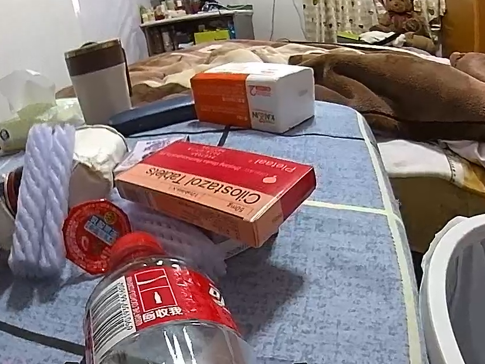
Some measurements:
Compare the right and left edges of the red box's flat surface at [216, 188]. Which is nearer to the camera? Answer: right
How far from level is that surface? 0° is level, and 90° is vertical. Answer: 5°
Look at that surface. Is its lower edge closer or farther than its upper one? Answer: closer
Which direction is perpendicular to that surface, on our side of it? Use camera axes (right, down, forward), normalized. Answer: (-0.13, -0.86, -0.50)
